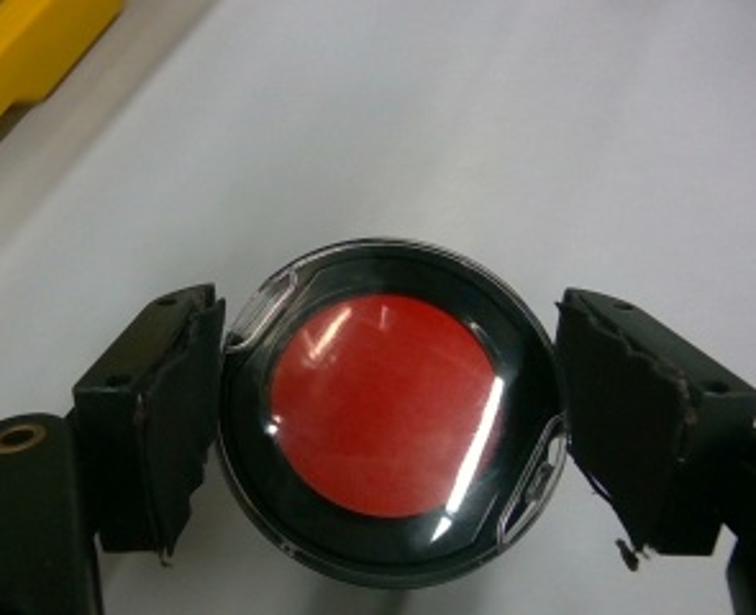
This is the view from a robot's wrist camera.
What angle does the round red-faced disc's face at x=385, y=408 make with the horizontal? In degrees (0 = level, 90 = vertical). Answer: 4°
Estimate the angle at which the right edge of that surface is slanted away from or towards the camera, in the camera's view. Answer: 7° away
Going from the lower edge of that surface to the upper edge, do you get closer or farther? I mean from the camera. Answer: farther
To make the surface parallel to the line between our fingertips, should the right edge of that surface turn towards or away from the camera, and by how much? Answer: turn it 2° towards the camera
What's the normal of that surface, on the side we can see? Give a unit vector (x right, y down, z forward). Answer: (0.11, -0.44, -0.89)
